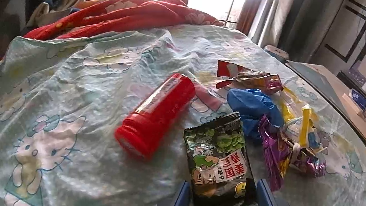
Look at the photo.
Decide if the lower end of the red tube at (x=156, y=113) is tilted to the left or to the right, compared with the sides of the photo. Left
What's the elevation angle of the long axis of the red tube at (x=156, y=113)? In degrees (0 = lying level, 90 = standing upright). 0 deg
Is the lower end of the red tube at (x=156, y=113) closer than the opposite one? Yes
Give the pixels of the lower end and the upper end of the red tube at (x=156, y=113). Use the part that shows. (x=128, y=152) and (x=187, y=77)
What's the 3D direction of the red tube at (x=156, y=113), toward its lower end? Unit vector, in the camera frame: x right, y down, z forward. x=-0.40, y=0.55, z=-0.73
